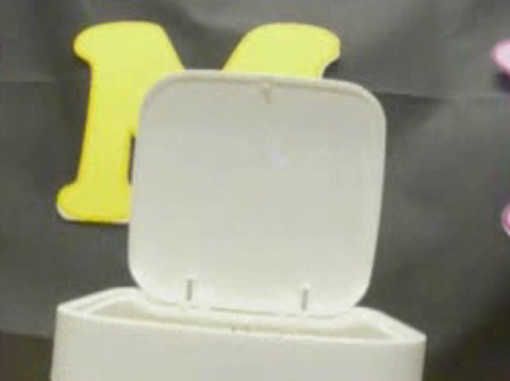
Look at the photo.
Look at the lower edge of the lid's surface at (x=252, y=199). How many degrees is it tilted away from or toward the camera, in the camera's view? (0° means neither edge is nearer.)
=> toward by 2°
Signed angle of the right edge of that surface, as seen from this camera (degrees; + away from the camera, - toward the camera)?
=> -1
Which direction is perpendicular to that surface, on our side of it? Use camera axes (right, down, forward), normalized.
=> [-0.02, -0.06, -1.00]
